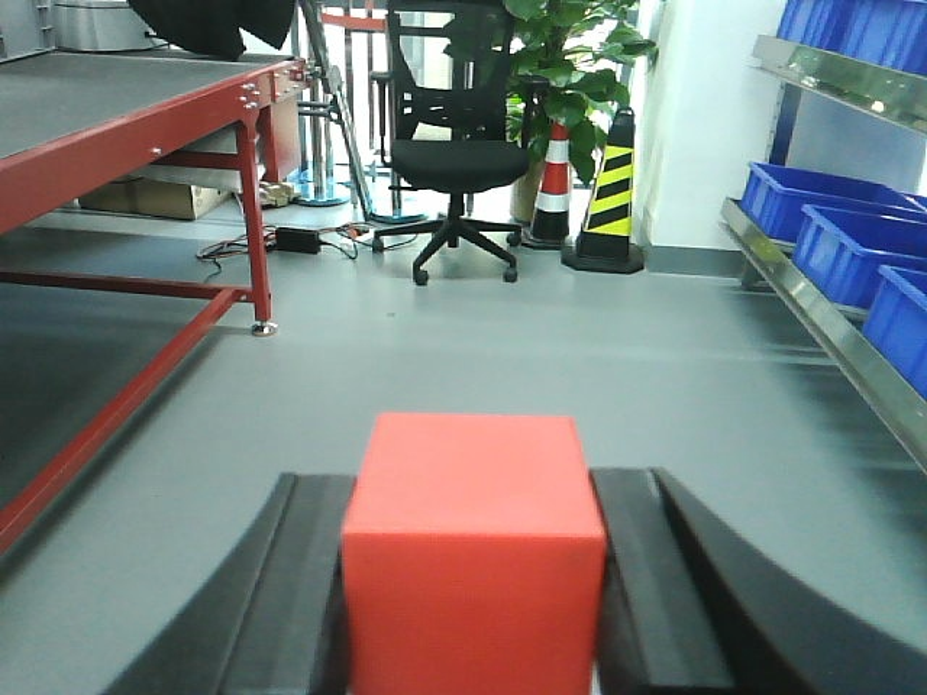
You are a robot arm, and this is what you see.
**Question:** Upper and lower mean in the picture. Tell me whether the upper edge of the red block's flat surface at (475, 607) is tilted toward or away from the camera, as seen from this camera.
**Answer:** Toward the camera

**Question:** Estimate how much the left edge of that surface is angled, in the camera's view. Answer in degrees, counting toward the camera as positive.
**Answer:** 1

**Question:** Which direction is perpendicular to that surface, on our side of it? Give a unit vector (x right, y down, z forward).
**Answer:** x=0.00, y=0.32, z=-0.95

